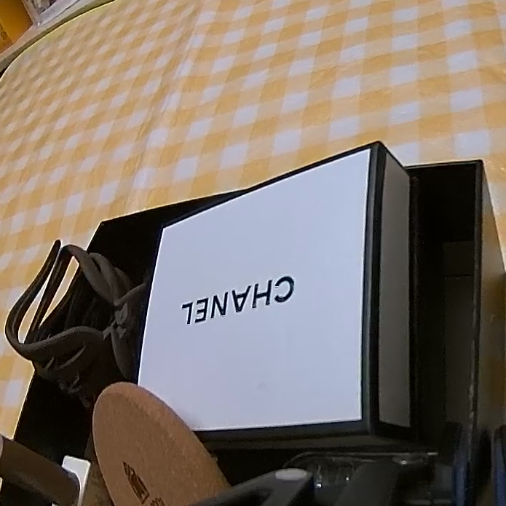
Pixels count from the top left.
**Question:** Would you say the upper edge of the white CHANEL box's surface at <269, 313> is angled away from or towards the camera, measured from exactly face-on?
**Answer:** Away.

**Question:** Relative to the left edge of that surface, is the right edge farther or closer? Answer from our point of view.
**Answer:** Closer.

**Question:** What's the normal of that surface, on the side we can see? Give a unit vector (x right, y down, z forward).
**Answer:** [-0.60, -0.40, -0.69]

